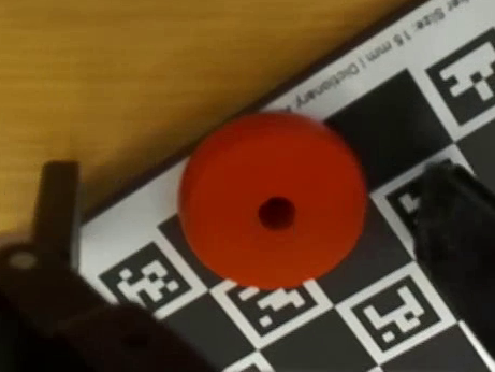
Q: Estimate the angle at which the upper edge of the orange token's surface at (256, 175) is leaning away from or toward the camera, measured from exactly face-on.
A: 24 degrees toward
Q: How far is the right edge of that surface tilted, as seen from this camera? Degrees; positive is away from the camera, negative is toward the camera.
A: 10
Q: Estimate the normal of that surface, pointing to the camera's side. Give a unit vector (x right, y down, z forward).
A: x=0.15, y=0.41, z=-0.90
